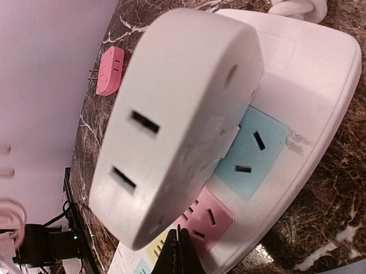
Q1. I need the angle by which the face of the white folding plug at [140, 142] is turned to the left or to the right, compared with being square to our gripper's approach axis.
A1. 28° to the left

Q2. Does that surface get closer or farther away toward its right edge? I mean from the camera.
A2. Closer

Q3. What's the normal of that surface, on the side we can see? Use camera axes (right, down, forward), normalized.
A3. x=-0.44, y=0.08, z=-0.90

